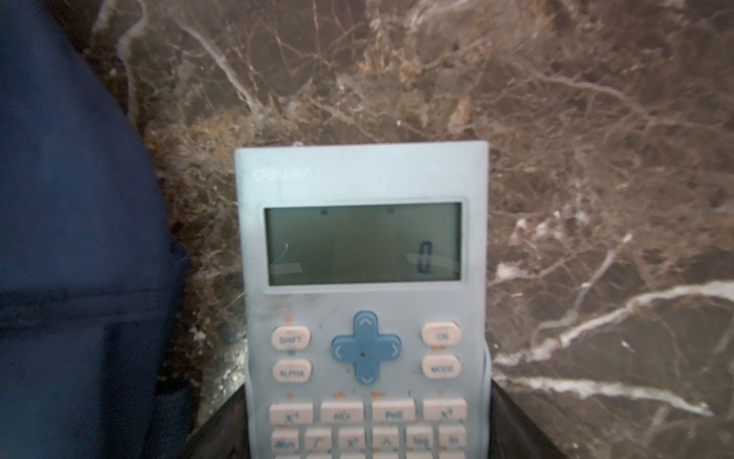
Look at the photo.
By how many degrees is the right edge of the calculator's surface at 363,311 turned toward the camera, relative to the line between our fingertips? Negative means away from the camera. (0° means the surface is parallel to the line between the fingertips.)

1

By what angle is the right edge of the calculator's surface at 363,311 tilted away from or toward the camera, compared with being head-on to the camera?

toward the camera by 1 degree

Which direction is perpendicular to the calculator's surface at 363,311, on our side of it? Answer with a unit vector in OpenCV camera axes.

x=0.00, y=0.04, z=-1.00

